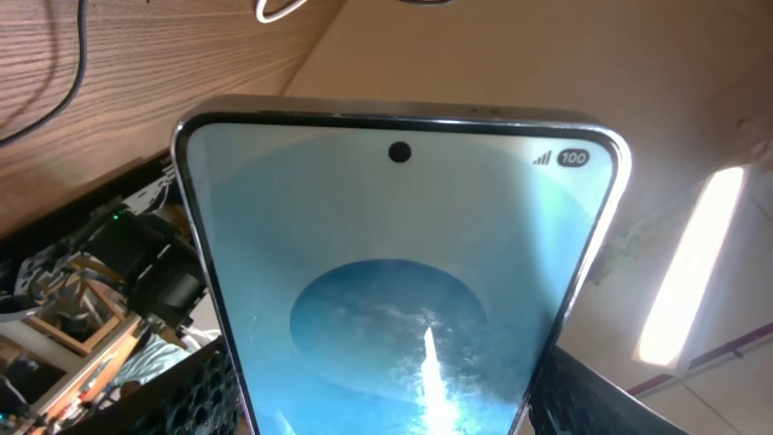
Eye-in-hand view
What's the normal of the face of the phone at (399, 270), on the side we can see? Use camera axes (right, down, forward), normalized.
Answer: [-0.01, 0.48, -0.88]
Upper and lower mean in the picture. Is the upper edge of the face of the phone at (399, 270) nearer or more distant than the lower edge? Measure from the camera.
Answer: nearer
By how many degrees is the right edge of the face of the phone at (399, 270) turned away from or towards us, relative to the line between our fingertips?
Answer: 0 degrees
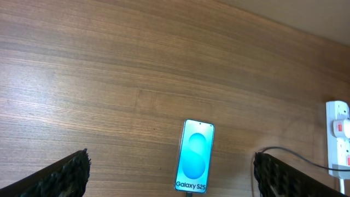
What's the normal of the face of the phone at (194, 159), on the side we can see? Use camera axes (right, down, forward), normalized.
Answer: [0.21, -0.20, -0.96]
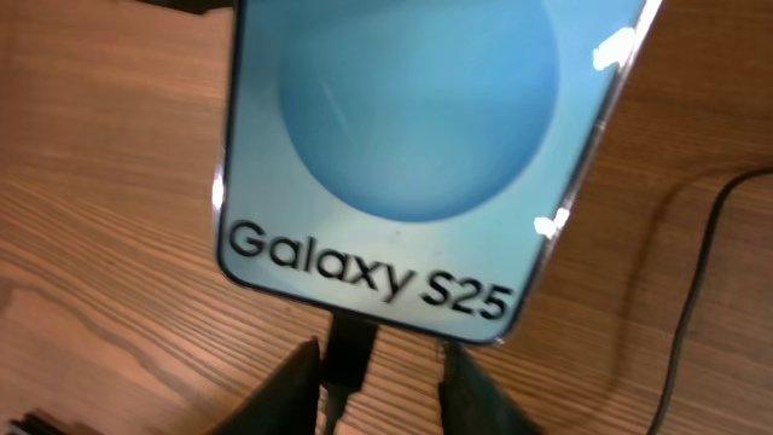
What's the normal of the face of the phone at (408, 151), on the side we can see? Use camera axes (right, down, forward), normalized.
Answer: [-0.10, 0.28, -0.95]
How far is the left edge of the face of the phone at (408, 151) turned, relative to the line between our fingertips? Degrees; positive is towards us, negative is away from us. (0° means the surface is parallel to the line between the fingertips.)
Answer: -6
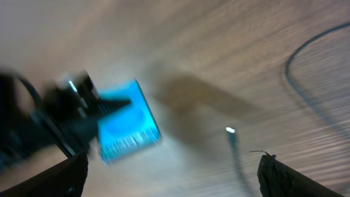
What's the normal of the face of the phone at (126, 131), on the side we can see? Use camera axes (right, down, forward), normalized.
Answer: [-0.20, -0.77, -0.60]
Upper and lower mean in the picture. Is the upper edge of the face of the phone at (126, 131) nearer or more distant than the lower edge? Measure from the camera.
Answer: more distant
